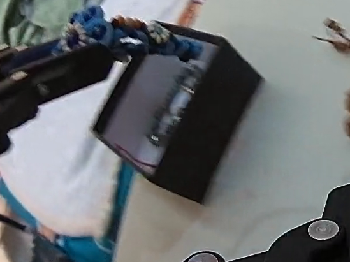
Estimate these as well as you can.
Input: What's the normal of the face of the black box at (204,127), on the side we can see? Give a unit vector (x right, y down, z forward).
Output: x=0.58, y=0.30, z=-0.76
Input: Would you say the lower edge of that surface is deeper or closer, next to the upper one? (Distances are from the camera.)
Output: deeper
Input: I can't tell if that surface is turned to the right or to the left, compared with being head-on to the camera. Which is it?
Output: right
